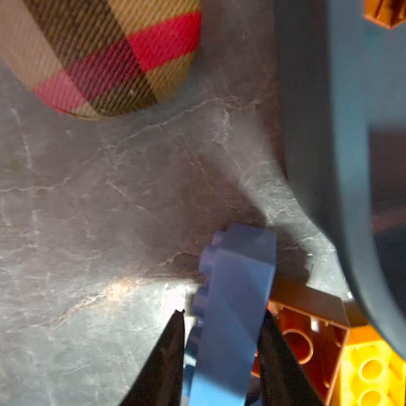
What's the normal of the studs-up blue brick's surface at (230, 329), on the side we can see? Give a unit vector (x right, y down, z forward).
[-0.17, 0.22, -0.96]

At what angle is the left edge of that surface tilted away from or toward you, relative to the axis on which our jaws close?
Away by 6°.

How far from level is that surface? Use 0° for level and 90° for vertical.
9°.

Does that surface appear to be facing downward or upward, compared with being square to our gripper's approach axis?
Up.

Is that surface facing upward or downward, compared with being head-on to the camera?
Down.

